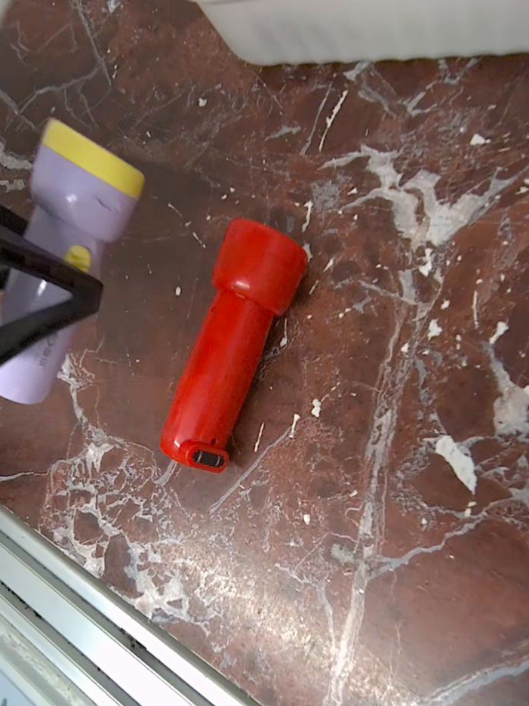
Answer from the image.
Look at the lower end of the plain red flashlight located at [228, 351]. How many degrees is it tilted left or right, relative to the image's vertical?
Left by 20°
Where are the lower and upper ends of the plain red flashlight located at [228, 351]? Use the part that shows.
[186, 465] and [274, 229]
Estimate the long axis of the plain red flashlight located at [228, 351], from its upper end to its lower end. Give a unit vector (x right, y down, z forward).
[-0.38, 0.92, -0.02]
